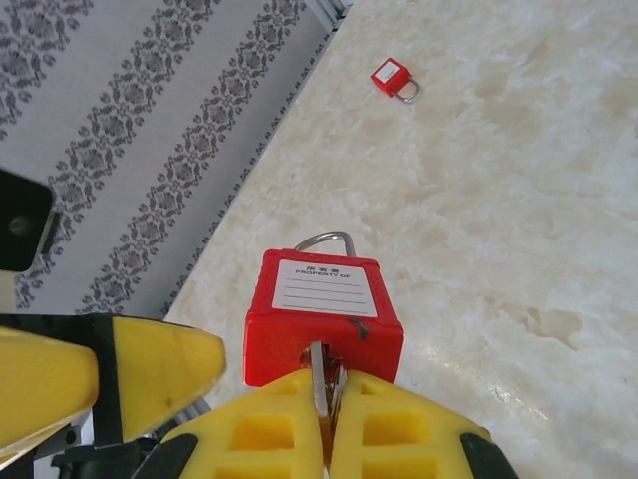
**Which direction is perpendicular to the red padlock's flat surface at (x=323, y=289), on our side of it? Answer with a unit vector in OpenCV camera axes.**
(0.06, -0.93, -0.35)

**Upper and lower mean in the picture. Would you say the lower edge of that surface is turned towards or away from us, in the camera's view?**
towards us

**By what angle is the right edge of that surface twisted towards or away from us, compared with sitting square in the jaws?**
away from us by 4°

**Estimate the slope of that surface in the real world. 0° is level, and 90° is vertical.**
54°

